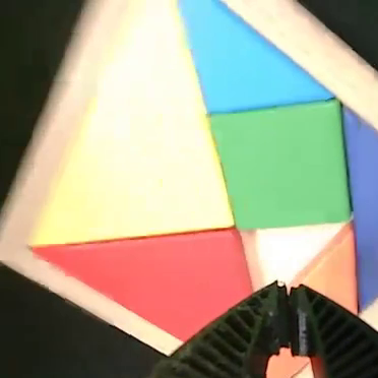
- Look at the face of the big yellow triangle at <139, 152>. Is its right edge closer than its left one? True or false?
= true
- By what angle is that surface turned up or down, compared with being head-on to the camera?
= down by 16°
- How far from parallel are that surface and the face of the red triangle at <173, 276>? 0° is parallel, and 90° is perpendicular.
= 3°
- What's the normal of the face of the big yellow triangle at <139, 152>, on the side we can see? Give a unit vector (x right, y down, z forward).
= [-0.29, 0.31, -0.90]
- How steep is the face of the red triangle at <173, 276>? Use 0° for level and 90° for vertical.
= 2°
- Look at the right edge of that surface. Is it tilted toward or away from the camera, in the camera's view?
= toward
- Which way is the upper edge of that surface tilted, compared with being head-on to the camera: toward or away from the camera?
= toward
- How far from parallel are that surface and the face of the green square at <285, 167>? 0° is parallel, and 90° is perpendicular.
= 3°
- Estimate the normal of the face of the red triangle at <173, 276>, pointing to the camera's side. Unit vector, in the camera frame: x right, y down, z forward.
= [-0.30, 0.36, -0.89]
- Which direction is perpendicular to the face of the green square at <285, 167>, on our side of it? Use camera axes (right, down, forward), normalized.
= [-0.31, 0.31, -0.90]
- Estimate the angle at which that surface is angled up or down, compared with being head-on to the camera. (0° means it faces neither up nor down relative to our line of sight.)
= down by 15°
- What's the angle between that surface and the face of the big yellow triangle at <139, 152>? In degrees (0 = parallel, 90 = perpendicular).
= 1°
